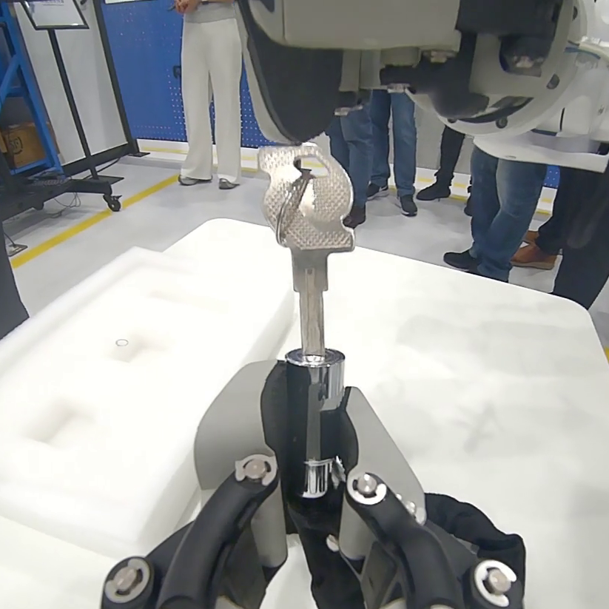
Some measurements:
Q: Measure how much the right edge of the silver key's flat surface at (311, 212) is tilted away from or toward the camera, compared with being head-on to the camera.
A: 1 degree away
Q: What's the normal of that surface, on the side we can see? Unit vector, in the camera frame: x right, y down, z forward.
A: x=-0.01, y=-0.01, z=-1.00
